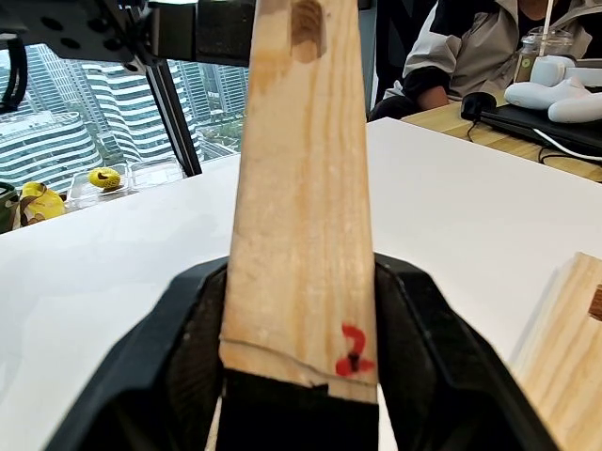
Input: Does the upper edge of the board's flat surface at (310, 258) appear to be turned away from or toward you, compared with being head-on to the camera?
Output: away from me
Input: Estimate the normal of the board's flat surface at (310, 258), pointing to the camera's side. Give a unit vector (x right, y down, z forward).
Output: x=-0.01, y=-0.39, z=-0.92
